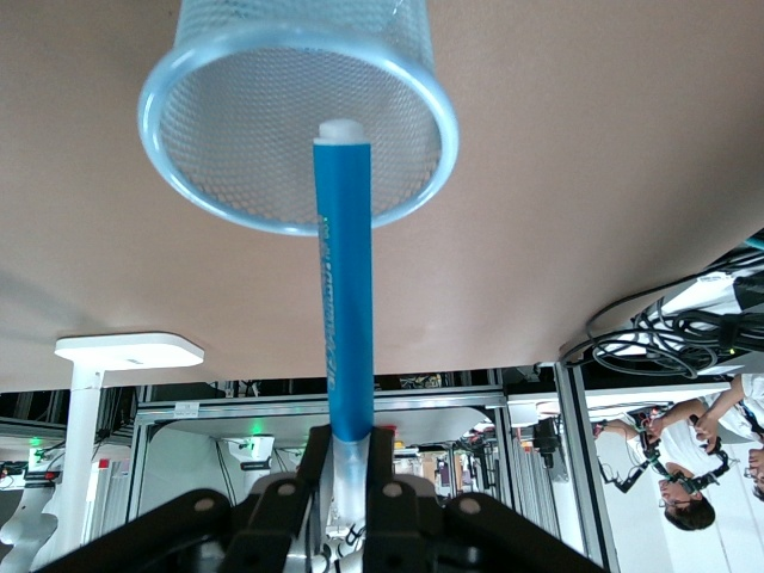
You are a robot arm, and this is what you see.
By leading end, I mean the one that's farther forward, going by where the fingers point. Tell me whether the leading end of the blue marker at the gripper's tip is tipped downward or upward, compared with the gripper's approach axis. down
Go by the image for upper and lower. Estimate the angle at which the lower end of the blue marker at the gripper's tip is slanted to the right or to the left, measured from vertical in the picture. right by 2 deg
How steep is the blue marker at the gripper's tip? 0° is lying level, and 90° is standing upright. 43 deg
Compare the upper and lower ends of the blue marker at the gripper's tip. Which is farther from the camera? lower
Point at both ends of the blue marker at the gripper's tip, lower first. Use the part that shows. x=354, y=529 and x=341, y=119
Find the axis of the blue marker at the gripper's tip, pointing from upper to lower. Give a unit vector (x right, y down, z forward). x=0.00, y=0.91, z=0.41
